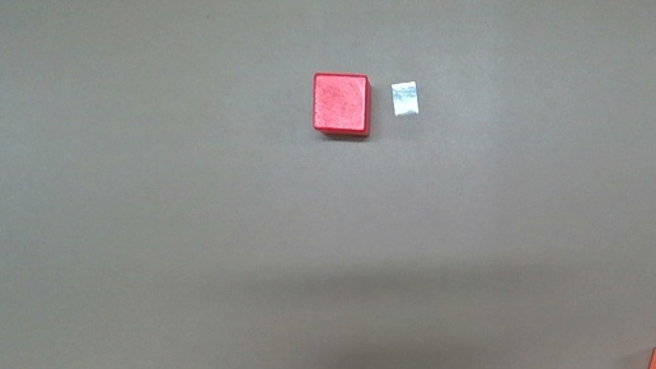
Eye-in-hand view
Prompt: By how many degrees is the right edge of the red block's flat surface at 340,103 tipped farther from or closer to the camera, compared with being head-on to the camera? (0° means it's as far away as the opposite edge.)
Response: closer to the camera by 7°

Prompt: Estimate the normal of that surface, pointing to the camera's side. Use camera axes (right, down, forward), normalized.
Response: (-0.15, 0.03, -0.99)

